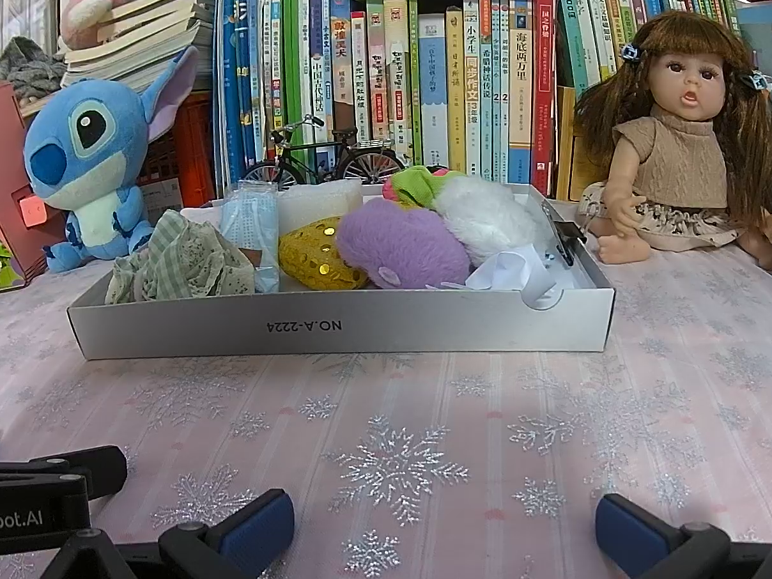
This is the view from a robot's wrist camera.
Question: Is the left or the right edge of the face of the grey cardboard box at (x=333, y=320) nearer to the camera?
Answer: The right edge

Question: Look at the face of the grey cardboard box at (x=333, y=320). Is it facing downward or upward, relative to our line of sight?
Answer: Downward

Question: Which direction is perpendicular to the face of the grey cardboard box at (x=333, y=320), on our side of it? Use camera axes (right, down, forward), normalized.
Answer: (-0.10, 0.41, -0.91)

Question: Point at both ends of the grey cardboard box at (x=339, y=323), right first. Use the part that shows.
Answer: (x=614, y=325) and (x=68, y=336)

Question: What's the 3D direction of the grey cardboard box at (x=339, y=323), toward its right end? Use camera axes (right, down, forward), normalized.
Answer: (0.99, -0.01, -0.11)

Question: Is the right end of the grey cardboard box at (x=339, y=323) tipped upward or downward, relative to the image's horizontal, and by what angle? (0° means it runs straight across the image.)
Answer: 1° upward

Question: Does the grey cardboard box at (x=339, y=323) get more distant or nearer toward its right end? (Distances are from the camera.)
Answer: Nearer

